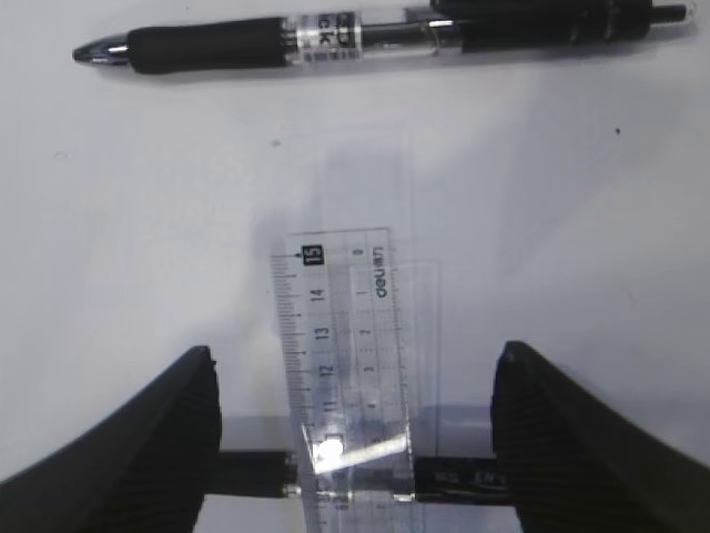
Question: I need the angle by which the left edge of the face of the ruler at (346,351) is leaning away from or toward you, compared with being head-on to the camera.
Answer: away by 4°

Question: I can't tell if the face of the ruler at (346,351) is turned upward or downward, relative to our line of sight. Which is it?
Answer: down

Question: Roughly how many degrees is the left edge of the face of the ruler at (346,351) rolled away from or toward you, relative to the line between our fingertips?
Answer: away by 5°

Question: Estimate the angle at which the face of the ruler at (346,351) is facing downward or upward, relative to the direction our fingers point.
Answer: up by 7°

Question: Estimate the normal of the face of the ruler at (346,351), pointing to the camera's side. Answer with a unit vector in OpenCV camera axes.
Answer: x=-0.05, y=0.33, z=-0.94

